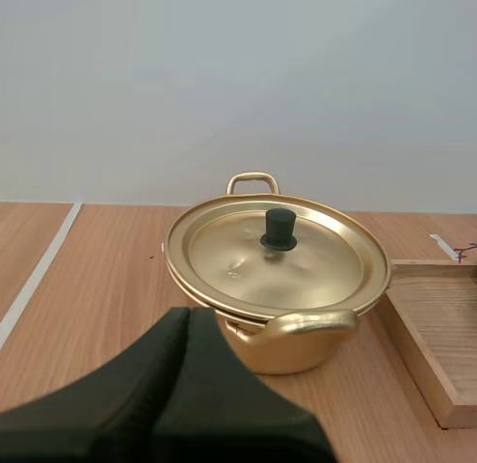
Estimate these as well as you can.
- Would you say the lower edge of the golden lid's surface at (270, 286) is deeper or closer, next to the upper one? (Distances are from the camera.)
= closer
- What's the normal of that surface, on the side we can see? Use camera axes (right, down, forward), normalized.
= (0.06, -0.86, -0.51)
